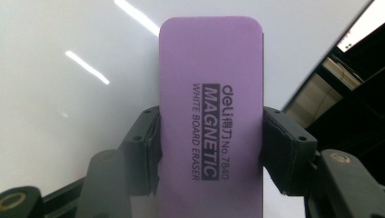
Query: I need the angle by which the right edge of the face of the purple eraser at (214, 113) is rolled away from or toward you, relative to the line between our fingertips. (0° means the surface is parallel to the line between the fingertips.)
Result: 1 degree toward
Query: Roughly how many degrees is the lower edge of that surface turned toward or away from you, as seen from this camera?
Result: 6 degrees away
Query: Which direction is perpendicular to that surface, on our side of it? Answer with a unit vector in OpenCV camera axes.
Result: x=-0.02, y=0.08, z=-1.00
